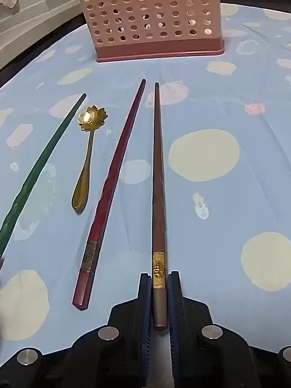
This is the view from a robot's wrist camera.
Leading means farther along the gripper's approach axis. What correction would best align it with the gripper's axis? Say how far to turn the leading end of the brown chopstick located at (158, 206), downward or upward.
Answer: Turn it downward by 38°
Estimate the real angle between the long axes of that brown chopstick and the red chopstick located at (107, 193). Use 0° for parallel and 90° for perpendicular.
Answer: 8°
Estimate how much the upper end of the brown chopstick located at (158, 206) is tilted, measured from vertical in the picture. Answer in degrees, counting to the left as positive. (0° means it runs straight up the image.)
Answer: 1
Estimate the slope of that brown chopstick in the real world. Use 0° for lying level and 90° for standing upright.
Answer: 3°
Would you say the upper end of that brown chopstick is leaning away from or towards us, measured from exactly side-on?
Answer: Away from us
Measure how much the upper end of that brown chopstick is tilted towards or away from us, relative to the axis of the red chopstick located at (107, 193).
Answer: Away from us by 4°
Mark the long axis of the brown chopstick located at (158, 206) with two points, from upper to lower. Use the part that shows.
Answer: (157, 83) and (160, 330)
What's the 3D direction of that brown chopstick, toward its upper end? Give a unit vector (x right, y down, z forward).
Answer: (0.02, -0.74, 0.67)
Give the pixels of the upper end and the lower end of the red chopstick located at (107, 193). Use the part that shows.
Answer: (144, 79) and (79, 309)
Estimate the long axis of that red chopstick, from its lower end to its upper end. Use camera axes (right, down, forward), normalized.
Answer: (0.14, -0.78, 0.61)
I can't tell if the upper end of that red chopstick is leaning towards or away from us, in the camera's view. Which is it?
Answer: Away from us
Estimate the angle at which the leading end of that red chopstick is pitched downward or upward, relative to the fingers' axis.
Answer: Upward by 42°
